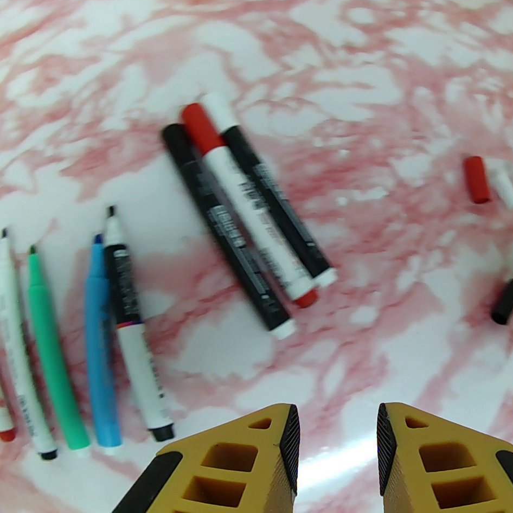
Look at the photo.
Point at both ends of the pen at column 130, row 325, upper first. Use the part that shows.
column 111, row 206 and column 165, row 440
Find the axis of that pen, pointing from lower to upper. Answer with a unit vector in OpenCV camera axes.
[-0.24, -0.95, 0.20]
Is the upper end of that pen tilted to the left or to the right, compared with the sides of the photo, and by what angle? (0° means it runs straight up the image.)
left by 13°
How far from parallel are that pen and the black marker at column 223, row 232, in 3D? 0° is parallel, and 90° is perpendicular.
17°
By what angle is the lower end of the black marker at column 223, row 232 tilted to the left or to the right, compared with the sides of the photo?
right by 30°
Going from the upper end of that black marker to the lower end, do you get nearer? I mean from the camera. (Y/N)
Y
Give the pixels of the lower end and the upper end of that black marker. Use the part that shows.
column 287, row 336 and column 167, row 125
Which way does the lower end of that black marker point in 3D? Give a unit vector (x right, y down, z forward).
[0.52, 0.85, -0.13]
